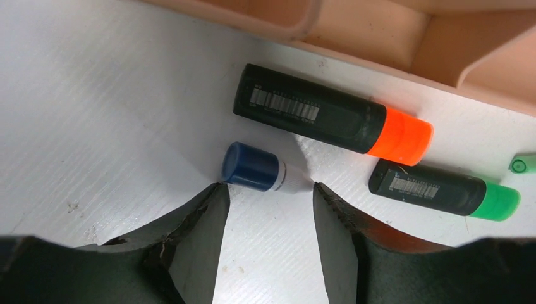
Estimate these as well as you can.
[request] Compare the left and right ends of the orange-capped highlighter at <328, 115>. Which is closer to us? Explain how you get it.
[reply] Ends: right <429, 145>; left <237, 89>
Axis, left to right (right, down, forward): (0.95, 0.23, 0.20)
Result: Left
